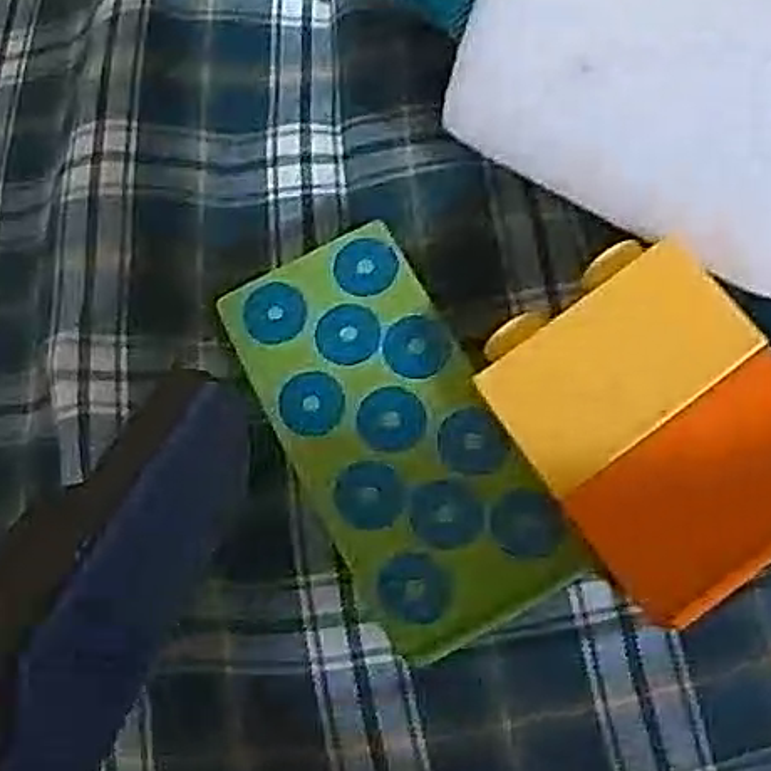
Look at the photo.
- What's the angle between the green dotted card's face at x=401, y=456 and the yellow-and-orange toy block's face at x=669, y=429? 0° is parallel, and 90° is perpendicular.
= 13 deg
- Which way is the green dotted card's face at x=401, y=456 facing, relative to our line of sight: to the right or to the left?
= to the left
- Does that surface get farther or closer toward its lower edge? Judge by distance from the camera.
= closer
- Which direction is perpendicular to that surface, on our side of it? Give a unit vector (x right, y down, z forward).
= [-0.18, -0.38, -0.91]
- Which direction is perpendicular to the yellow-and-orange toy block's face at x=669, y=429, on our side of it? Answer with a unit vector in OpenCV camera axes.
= [-0.33, -0.23, -0.92]
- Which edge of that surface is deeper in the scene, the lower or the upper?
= the upper edge
